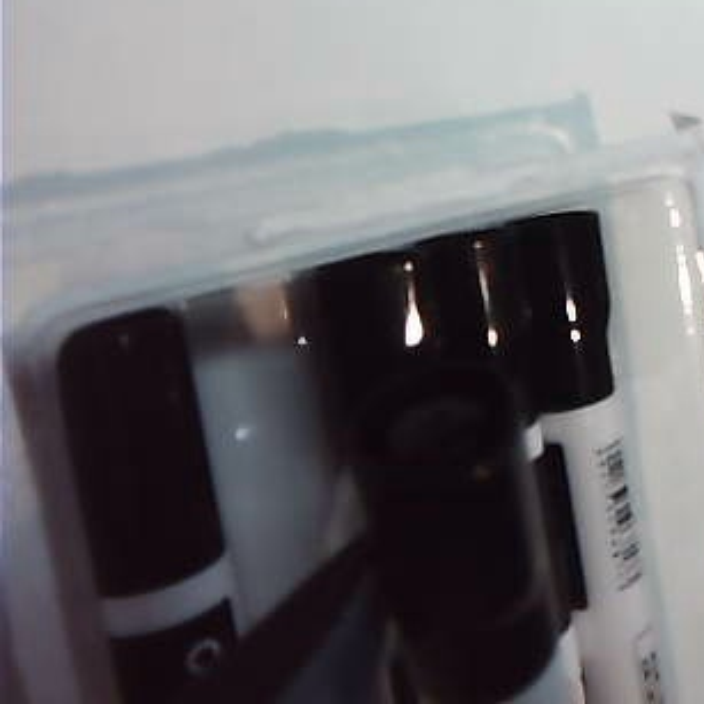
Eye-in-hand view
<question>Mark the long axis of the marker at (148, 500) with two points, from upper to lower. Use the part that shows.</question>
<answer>(114, 316) and (185, 692)</answer>
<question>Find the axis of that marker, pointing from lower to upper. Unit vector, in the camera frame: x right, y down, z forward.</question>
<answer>x=-0.19, y=-0.97, z=-0.17</answer>
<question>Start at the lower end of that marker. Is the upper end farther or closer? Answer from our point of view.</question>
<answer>closer</answer>
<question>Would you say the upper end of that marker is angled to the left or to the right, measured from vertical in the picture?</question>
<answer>left</answer>
